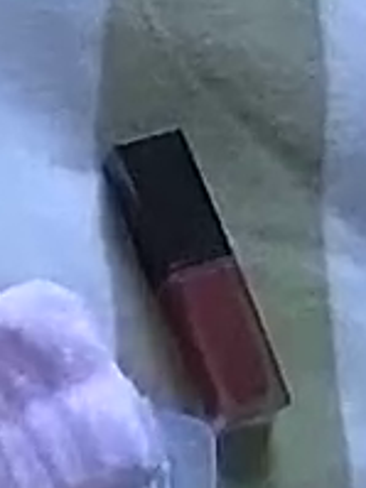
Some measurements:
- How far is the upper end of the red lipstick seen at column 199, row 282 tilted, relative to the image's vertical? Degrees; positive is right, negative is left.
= -20
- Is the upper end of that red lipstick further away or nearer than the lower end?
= Further away
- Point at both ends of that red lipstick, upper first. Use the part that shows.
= column 144, row 137 and column 249, row 428
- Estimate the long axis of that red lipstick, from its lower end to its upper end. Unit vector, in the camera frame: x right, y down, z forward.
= x=-0.34, y=-0.92, z=0.20
